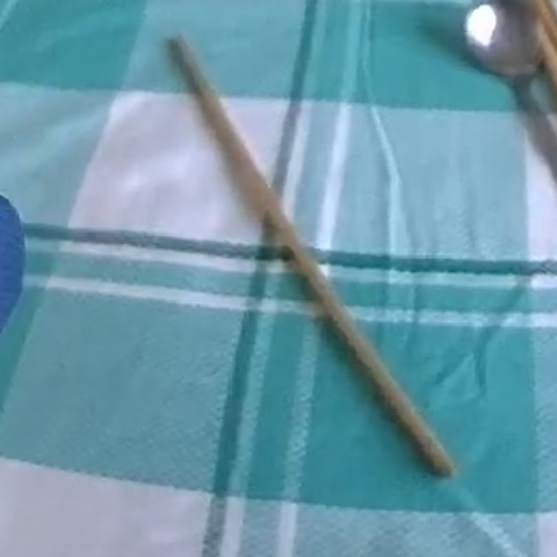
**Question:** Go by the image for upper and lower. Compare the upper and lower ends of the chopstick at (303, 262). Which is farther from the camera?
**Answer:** Upper

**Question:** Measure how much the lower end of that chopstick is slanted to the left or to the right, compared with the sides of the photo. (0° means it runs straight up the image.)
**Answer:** Right by 32°

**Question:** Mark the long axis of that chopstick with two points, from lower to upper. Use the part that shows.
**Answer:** (448, 477) and (170, 38)

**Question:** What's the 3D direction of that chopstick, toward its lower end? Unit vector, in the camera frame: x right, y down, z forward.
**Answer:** x=0.43, y=0.74, z=-0.53

